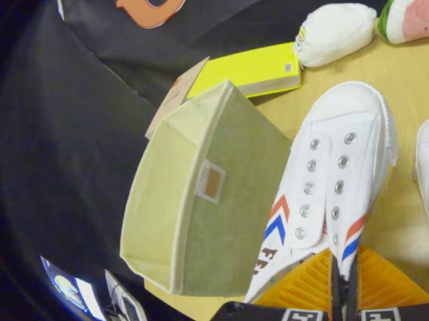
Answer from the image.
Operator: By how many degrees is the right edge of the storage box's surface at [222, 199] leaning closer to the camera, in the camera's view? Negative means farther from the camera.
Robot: -39
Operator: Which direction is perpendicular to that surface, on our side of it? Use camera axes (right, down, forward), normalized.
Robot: x=0.61, y=-0.17, z=-0.78
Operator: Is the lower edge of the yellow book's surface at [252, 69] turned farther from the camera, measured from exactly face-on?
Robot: No
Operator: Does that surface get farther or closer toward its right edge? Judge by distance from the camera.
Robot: Closer
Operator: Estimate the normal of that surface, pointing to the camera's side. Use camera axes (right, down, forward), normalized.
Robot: x=-0.49, y=-0.47, z=-0.73
